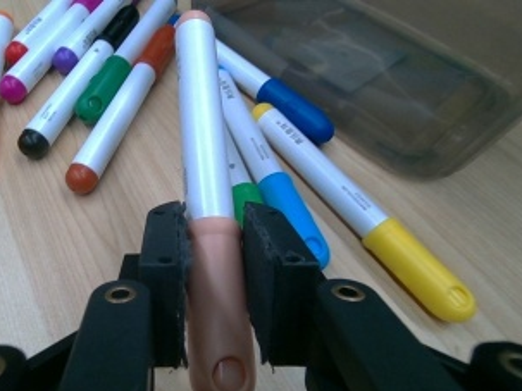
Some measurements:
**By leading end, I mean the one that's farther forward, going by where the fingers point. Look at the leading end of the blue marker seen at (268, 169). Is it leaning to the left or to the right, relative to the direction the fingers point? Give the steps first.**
Ends: upper (211, 75); lower (326, 266)
Axis, lower to upper (right, down, forward): (-0.43, -0.78, 0.45)
Fingers: (-0.20, -0.28, 0.94)
Result: Left

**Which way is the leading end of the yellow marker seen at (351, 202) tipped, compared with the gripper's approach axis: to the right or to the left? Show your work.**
Ends: upper (255, 107); lower (467, 319)
Axis, lower to upper (right, down, forward): (-0.61, -0.72, 0.34)
Fingers: (-0.20, -0.28, 0.94)
Result: Left

